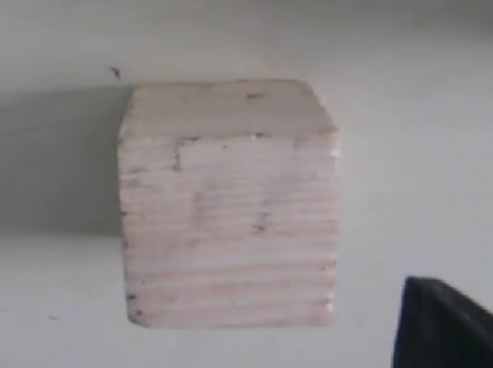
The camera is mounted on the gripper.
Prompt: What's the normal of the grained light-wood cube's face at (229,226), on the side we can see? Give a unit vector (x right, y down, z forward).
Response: [0.08, 0.38, -0.92]

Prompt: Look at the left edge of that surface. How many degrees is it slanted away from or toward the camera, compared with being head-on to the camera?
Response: toward by 4 degrees

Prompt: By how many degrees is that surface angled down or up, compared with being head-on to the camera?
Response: down by 26 degrees

